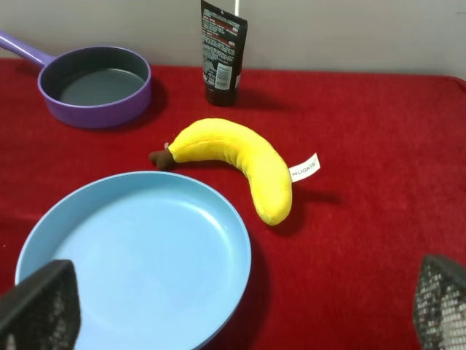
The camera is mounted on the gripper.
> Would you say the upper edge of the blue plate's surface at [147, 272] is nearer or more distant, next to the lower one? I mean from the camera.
more distant
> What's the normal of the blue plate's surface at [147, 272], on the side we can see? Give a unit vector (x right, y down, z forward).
x=0.03, y=-0.68, z=-0.74
